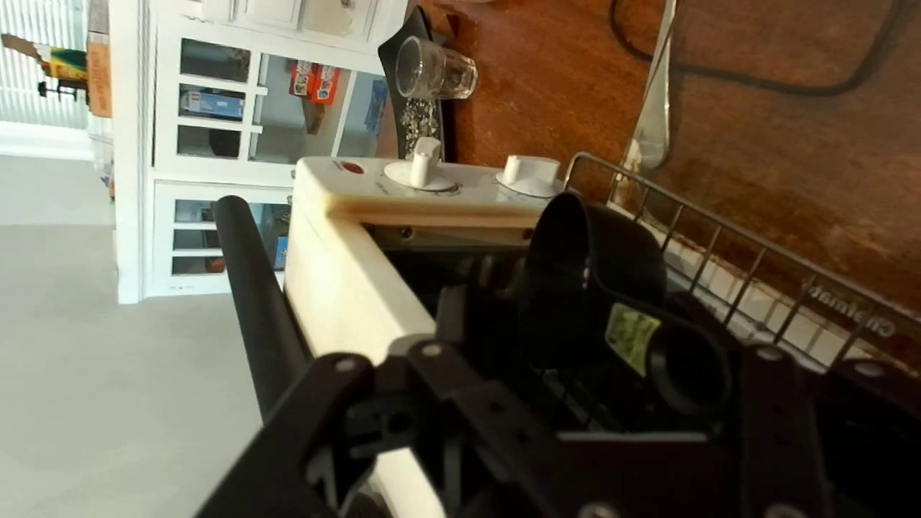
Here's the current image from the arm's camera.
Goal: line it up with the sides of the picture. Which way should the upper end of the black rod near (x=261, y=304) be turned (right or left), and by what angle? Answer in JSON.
{"turn": "right", "degrees": 18}
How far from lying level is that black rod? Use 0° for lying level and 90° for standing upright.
3°
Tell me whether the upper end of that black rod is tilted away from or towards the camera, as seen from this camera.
away
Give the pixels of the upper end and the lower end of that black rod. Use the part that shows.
(x=226, y=196) and (x=295, y=411)
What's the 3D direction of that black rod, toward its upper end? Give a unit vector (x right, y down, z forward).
x=-0.45, y=-0.47, z=0.76
